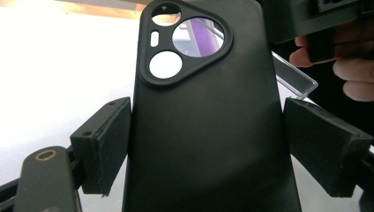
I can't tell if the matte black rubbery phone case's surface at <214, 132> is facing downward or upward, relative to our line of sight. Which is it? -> Upward
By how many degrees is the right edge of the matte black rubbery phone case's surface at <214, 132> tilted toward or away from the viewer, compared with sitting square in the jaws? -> Toward the viewer by 3 deg
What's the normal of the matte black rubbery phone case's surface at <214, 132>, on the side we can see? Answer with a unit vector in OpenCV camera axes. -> (-0.06, -0.28, -0.96)
